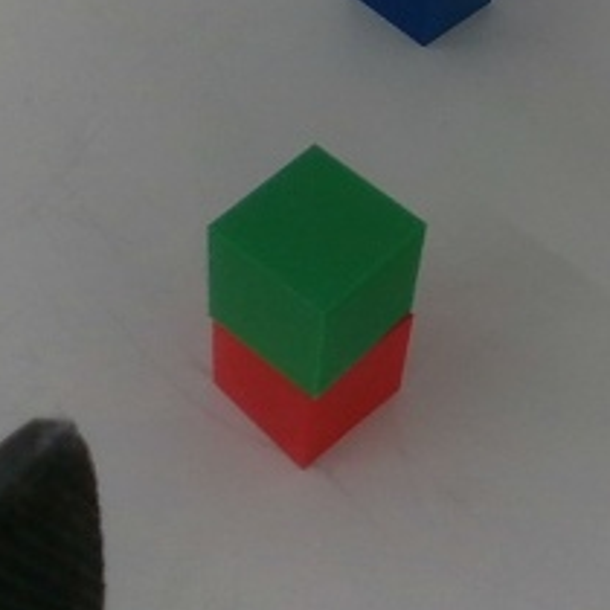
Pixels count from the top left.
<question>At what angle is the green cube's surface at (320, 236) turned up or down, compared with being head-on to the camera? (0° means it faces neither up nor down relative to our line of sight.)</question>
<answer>Up by 32°</answer>
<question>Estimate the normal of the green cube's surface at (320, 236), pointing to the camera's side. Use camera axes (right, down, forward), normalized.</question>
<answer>(0.04, -0.49, -0.87)</answer>
